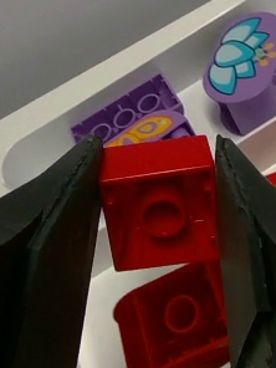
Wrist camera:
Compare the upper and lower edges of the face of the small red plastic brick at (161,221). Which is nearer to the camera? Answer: the upper edge
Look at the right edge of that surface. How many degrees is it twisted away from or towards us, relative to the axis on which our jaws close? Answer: away from us by 3°
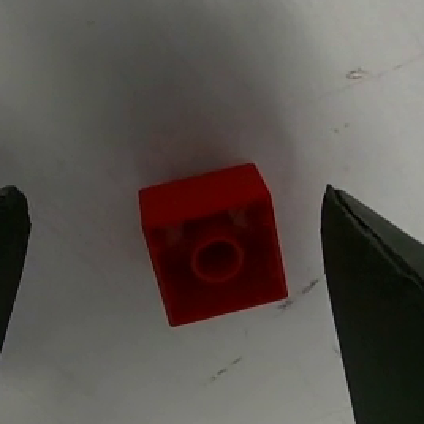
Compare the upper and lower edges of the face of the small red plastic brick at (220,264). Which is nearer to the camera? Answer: the upper edge
